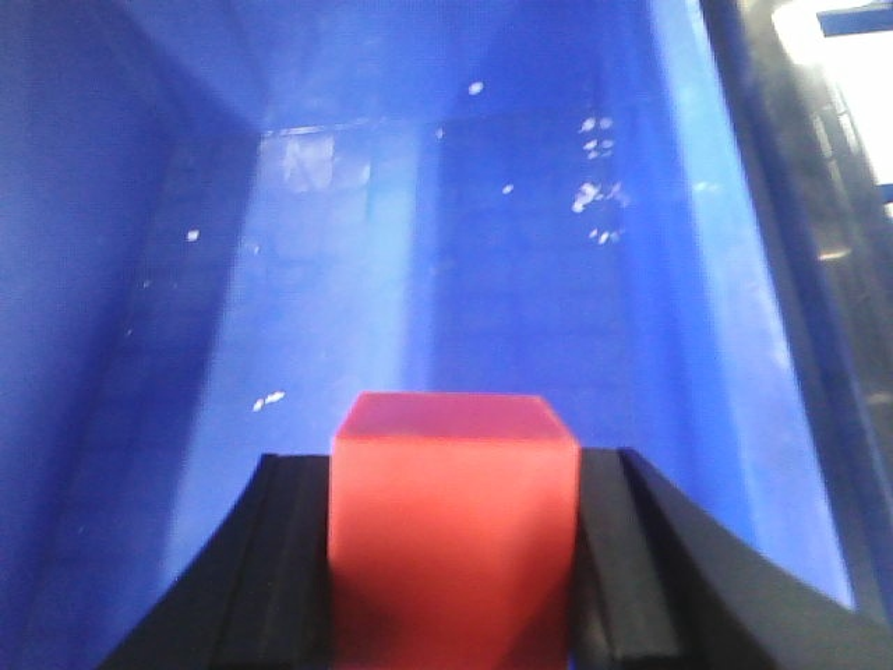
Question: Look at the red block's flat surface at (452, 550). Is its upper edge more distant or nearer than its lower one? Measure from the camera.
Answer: Nearer.

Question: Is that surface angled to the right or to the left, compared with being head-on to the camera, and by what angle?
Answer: Right by 5 deg.

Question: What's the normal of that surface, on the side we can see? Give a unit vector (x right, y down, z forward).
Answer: [0.07, 0.15, -0.99]

